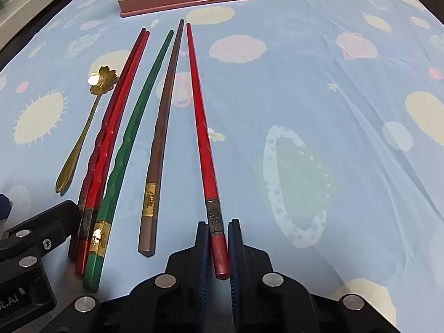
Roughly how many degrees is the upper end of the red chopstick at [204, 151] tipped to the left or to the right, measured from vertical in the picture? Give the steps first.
Ends: upper [188, 23]; lower [223, 279]
Result: 8° to the left
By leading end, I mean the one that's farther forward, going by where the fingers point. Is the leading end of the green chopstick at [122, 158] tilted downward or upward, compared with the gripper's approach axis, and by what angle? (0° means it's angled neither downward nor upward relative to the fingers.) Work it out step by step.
Ends: upper [172, 30]; lower [89, 291]
Axis, lower to upper (right, down, forward): (0.07, -0.84, 0.53)
Fingers: (-0.01, -0.26, 0.97)
Result: 43° upward
